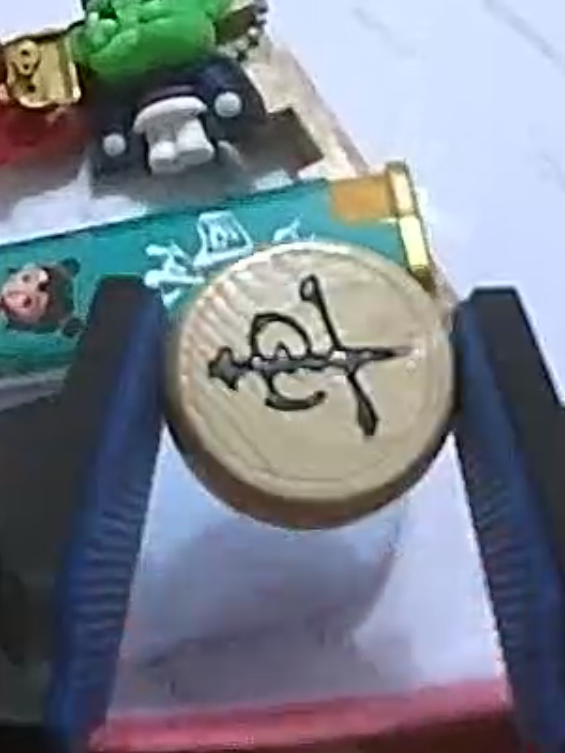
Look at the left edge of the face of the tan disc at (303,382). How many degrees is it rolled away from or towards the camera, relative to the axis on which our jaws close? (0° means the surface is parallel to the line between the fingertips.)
towards by 2 deg
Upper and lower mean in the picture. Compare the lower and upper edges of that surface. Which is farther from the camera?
upper
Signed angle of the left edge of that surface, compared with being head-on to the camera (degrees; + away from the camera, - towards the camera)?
-4
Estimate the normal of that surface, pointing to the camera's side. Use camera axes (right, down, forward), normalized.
(0.04, -0.30, -0.95)
